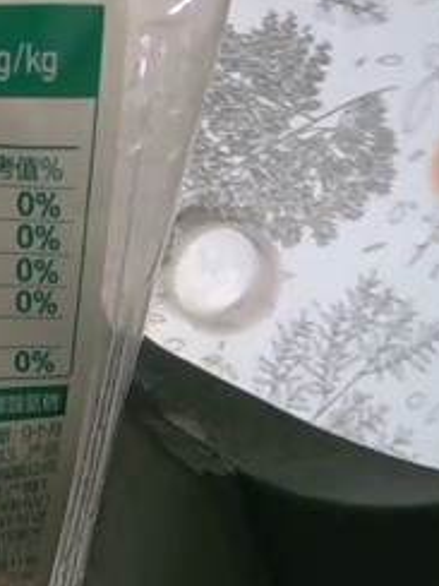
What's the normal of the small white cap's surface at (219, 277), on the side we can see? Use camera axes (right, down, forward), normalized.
[0.41, 0.25, -0.88]

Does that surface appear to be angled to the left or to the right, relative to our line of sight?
Right.

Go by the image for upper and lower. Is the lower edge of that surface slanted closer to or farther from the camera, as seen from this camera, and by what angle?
15 degrees farther.

